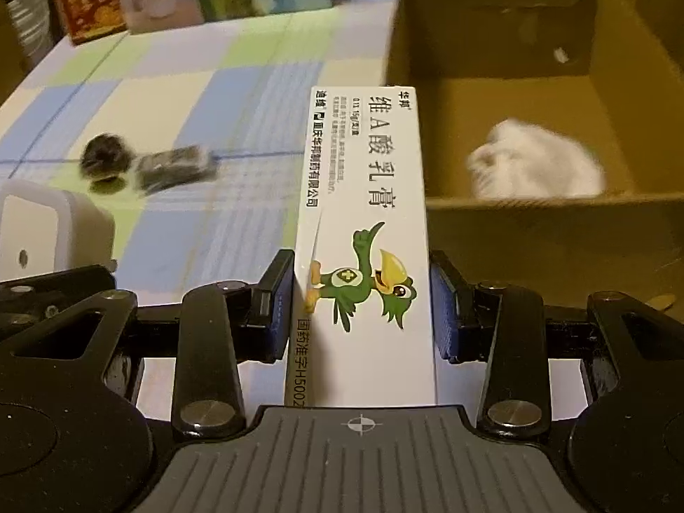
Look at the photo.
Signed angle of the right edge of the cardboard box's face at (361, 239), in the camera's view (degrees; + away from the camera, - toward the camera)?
0

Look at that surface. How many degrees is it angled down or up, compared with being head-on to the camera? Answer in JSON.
{"direction": "up", "degrees": 29}

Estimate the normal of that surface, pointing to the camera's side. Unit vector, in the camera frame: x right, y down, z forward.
[-0.03, -0.46, -0.89]

